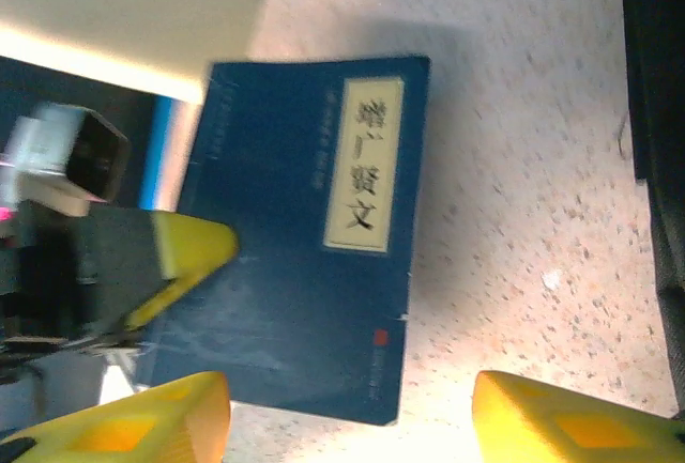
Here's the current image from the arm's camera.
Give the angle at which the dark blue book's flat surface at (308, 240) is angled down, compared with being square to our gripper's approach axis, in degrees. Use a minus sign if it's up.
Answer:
-41
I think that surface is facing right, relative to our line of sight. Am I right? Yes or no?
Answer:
No
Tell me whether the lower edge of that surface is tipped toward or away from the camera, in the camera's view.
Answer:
Toward
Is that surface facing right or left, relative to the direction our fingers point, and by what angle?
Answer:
15° left
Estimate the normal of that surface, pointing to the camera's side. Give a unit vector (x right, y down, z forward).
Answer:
[-0.21, -0.25, -0.94]
